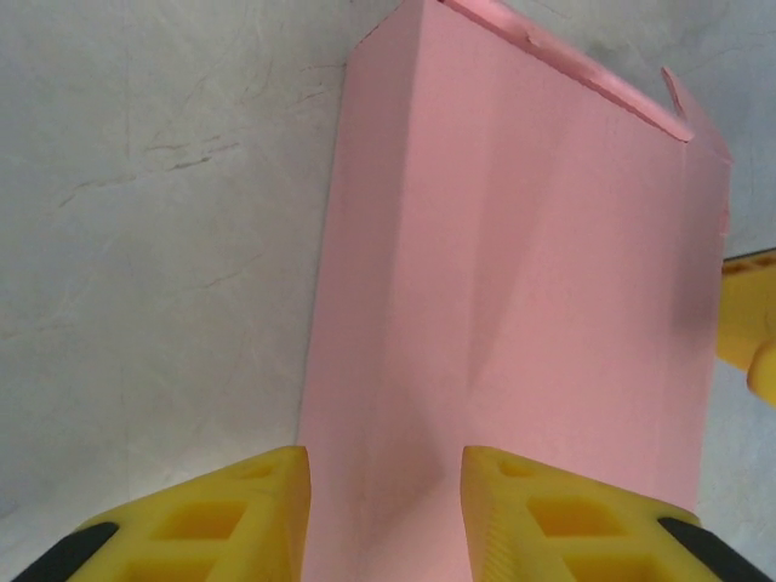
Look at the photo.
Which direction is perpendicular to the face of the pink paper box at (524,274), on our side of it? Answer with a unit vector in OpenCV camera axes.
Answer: [0.56, 0.03, -0.83]
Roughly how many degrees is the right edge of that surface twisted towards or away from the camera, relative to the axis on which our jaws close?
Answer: 33° away from the camera
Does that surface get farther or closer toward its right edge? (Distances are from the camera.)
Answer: Farther
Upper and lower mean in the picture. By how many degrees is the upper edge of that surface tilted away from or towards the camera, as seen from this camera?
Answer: 1° towards the camera
